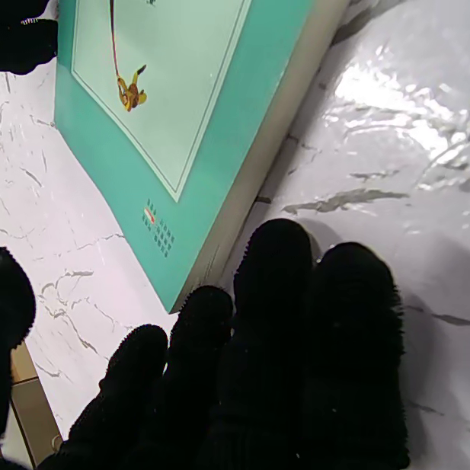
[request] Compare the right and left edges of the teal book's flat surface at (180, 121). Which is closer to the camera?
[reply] right
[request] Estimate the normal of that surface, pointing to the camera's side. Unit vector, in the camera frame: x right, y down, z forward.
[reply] x=-0.74, y=0.12, z=-0.66
